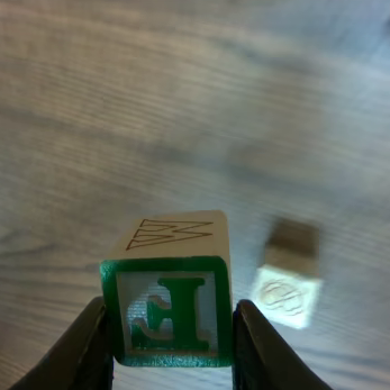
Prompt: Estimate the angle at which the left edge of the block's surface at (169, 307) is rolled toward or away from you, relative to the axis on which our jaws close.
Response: 5 deg away from me

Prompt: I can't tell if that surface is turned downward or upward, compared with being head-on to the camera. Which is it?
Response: downward

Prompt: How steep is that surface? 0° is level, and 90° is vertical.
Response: 15 deg

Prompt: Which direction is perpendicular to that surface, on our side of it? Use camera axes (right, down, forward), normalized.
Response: [-0.03, 0.15, -0.99]

